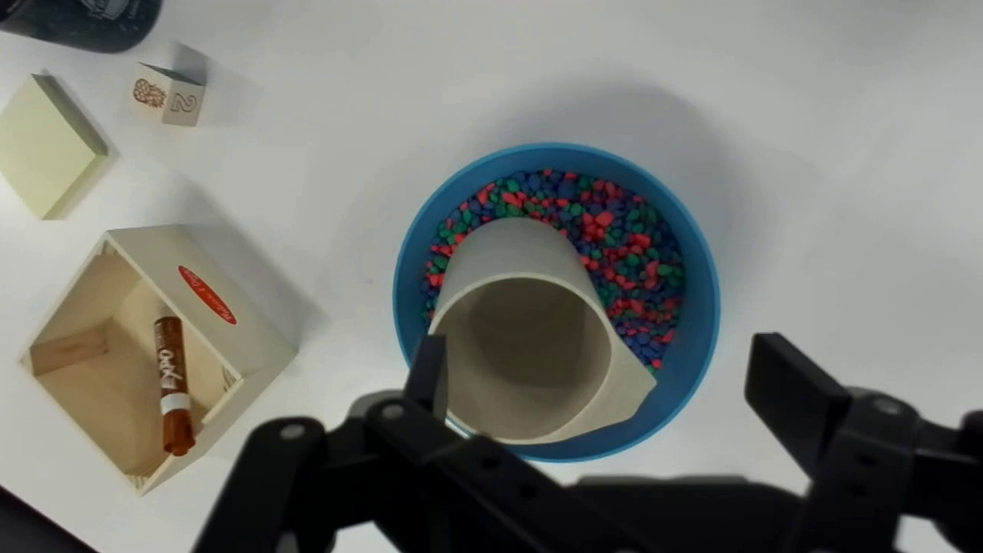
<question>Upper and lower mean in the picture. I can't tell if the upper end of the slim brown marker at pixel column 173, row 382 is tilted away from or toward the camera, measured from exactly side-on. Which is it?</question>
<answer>Away.</answer>
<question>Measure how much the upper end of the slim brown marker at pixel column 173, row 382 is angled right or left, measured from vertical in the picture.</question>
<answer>5° left.</answer>
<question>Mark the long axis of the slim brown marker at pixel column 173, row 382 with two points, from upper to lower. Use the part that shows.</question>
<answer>column 167, row 311 and column 179, row 456</answer>
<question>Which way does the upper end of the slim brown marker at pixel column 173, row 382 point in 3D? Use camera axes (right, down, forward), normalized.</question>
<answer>x=-0.39, y=-0.72, z=0.58</answer>
